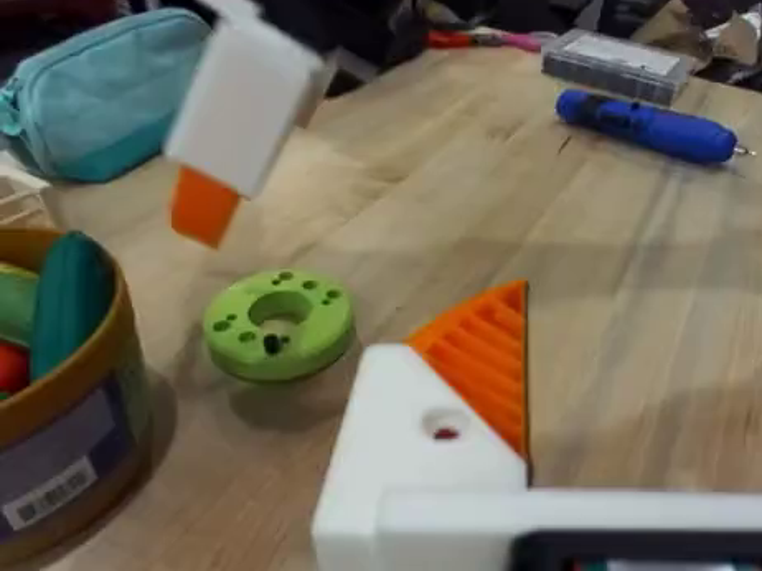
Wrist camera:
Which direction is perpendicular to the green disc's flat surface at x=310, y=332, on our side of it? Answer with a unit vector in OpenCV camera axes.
(-0.04, -0.77, -0.63)
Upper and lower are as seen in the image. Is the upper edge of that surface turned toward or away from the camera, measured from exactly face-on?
Away.
